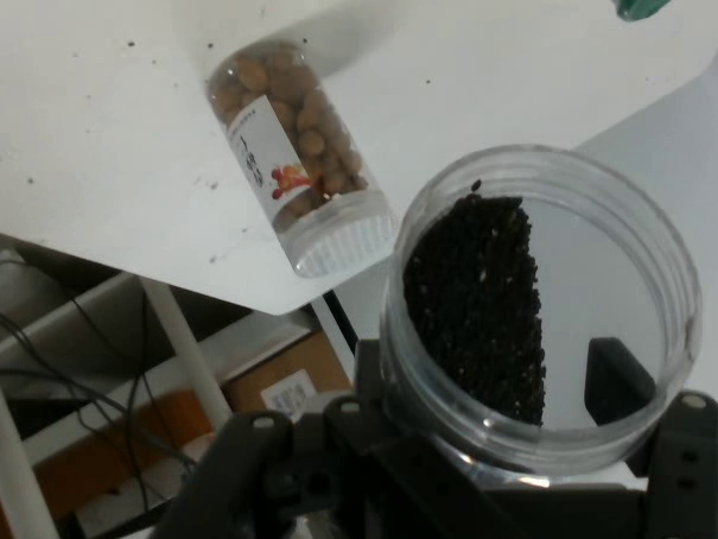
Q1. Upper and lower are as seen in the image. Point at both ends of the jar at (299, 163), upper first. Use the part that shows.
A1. (240, 50) and (354, 267)

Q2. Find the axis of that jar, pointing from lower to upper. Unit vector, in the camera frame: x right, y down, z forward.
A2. x=-0.45, y=-0.86, z=0.26

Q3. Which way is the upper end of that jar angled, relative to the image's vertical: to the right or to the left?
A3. To the left.

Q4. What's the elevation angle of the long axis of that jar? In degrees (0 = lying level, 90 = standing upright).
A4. 89°.

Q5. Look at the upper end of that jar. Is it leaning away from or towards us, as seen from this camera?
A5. Away from us.

